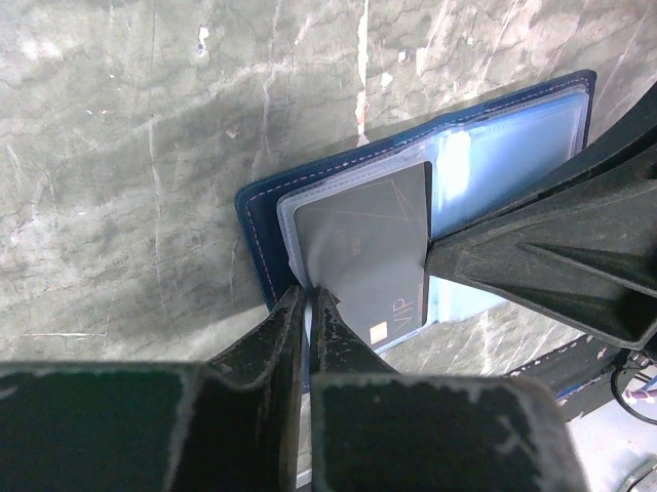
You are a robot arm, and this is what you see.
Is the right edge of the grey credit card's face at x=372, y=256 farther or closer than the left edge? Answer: farther
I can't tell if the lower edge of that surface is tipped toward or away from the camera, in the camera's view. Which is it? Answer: away
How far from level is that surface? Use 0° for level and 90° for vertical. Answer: 1°
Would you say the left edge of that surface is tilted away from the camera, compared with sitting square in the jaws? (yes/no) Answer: no
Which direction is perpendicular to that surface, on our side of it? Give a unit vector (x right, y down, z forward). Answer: [0.43, 0.45, -0.78]
